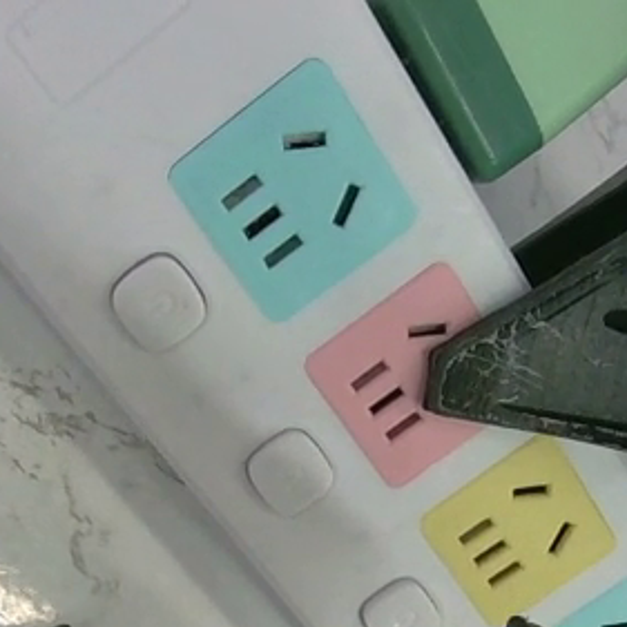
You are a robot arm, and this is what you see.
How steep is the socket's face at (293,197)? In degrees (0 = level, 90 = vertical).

36 degrees.

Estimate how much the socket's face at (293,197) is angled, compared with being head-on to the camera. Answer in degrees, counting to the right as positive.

7

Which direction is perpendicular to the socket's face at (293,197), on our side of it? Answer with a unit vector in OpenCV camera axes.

[0.15, 0.12, -0.98]

